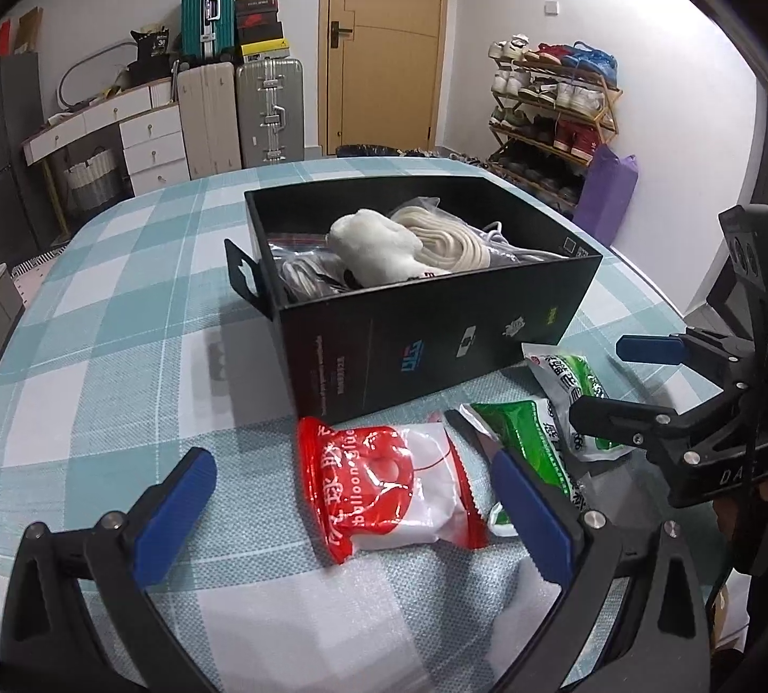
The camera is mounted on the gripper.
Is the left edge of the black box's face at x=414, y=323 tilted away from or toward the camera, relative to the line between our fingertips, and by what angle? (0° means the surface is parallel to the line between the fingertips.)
21° toward the camera
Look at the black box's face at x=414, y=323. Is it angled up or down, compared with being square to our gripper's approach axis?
down
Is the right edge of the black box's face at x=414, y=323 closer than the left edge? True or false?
false
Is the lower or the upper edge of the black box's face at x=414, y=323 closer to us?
the upper edge
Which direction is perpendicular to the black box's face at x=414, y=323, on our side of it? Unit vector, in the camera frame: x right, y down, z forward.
[0.42, 0.67, -0.61]
